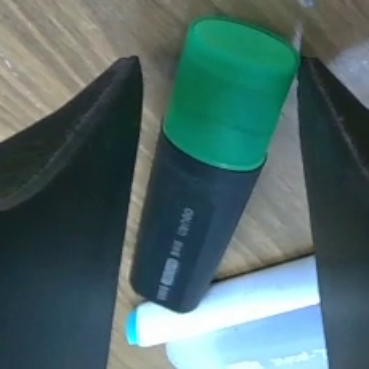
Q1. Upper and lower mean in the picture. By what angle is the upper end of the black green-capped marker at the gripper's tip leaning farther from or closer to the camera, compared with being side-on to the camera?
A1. closer to the camera by 44°

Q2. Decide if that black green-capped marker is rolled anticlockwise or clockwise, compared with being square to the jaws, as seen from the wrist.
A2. clockwise

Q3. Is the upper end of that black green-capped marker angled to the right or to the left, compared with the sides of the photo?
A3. to the right

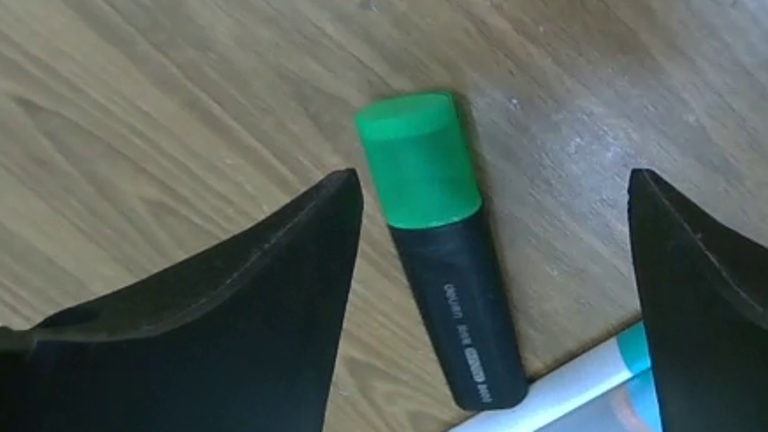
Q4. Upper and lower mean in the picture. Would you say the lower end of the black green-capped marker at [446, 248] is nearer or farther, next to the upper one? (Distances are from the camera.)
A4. farther

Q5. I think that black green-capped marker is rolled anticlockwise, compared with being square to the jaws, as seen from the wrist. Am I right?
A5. yes

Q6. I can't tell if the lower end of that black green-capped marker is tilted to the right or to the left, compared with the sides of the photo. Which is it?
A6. to the right

